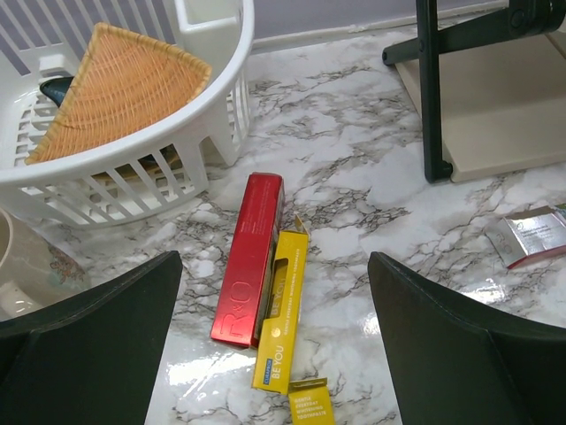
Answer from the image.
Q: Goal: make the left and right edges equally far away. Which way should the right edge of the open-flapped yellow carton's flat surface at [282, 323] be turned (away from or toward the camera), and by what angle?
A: Turn it away from the camera by 2 degrees.
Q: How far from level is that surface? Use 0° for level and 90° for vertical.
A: 1 degree.
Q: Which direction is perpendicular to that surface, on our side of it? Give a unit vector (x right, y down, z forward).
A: (-0.04, -0.43, -0.90)
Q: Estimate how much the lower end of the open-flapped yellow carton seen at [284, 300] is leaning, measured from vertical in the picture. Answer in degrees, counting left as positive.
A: 9
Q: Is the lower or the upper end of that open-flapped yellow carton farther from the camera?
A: Upper.
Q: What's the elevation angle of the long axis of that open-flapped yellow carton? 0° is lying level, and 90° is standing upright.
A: 1 degree.
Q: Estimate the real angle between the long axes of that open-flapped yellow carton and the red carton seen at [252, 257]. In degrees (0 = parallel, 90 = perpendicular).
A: 1 degree.
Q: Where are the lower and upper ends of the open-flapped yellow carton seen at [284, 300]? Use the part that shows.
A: [269, 391] and [297, 218]
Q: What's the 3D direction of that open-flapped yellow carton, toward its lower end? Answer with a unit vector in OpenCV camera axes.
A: (-0.16, 0.89, -0.43)
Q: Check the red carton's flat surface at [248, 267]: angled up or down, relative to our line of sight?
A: Up.
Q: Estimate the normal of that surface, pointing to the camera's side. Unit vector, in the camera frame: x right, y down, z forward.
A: (-0.05, -0.43, -0.90)
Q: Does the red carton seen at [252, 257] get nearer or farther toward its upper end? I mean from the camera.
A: Farther.
